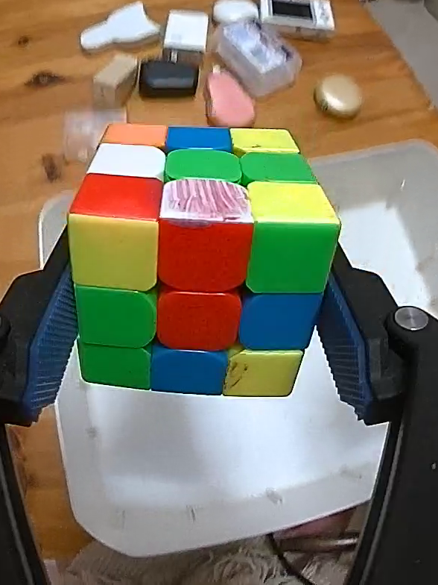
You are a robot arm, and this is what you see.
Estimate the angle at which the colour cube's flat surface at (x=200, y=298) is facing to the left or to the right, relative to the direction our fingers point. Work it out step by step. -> Normal (right, down, forward): (0.02, 0.60, -0.80)
Fingers: (-0.06, -0.61, 0.79)
Result: 2° to the left.
